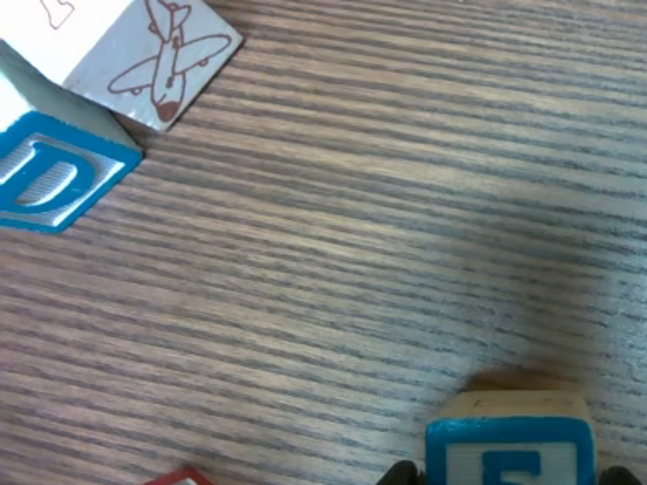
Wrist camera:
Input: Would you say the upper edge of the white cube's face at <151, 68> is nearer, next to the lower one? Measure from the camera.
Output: yes
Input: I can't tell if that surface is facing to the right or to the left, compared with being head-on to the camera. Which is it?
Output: right
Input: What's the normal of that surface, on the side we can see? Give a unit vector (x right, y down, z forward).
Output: (0.68, 0.63, -0.37)
